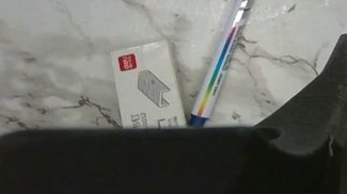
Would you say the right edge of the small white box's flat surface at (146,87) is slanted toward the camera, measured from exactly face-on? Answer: yes
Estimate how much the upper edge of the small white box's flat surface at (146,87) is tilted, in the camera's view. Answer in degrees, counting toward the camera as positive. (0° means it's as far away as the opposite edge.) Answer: 1
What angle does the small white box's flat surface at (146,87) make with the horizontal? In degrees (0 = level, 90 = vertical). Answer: 1 deg
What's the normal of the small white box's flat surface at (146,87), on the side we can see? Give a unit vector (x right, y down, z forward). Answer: (-0.12, 0.05, -0.99)
